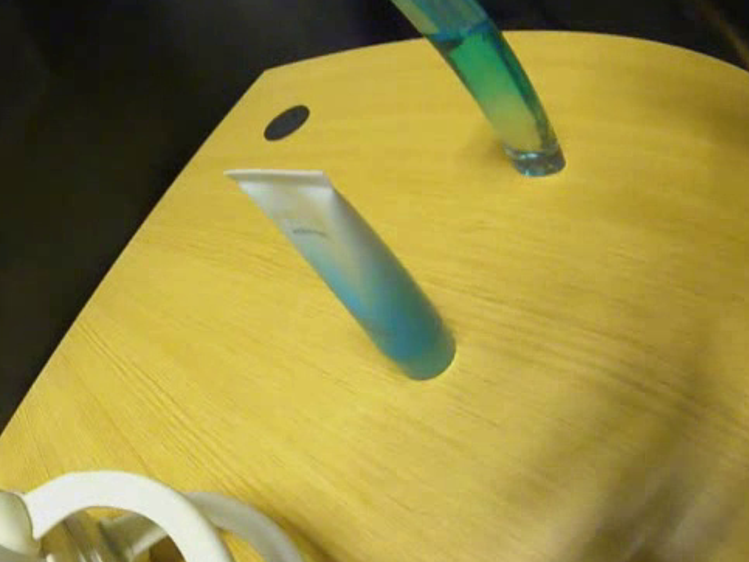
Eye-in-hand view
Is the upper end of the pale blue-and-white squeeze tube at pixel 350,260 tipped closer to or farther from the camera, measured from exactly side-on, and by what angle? closer by 40 degrees
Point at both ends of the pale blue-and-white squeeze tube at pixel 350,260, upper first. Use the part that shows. 248,156 and 438,373
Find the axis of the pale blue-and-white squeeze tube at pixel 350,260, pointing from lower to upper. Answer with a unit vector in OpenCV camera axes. [-0.46, -0.62, -0.63]
